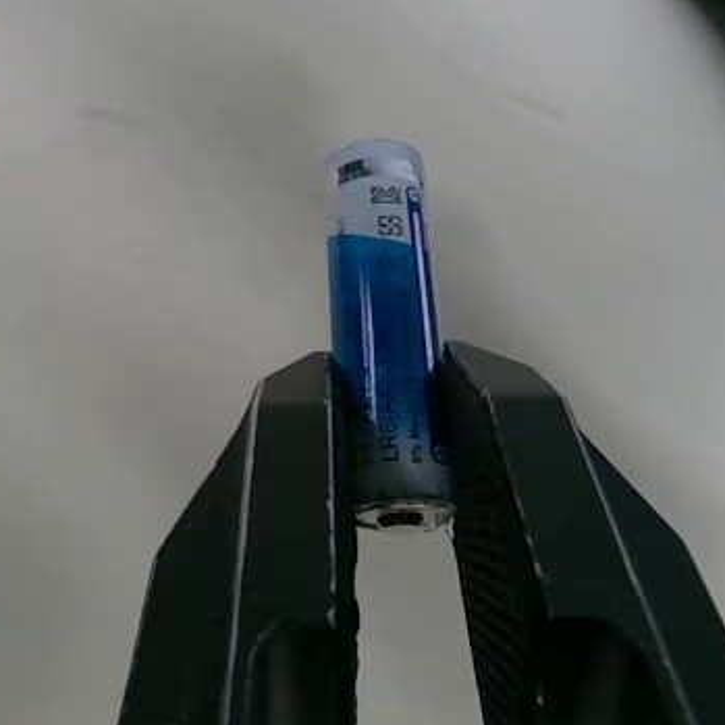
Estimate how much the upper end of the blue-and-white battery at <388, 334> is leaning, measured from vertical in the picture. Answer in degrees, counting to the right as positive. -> -4
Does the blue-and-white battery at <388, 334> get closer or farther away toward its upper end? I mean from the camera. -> Farther away
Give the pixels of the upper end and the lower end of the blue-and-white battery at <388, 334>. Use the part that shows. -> <374, 140> and <402, 530>
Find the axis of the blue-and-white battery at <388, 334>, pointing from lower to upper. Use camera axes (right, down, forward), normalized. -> (-0.04, -0.84, 0.53)
